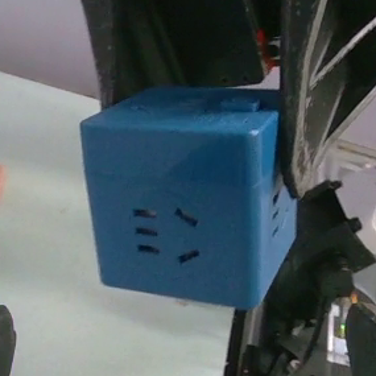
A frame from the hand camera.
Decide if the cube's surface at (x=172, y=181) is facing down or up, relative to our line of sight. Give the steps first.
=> Normal (right, down, forward): (-0.36, 0.31, -0.88)
Result: down
